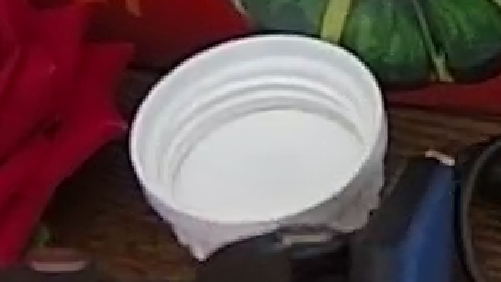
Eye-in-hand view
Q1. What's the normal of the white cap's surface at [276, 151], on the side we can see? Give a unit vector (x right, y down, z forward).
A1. x=-0.23, y=-0.61, z=-0.76

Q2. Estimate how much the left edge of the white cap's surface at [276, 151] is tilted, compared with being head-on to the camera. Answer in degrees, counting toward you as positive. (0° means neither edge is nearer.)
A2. -15

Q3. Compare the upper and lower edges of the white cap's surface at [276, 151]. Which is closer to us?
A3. Lower

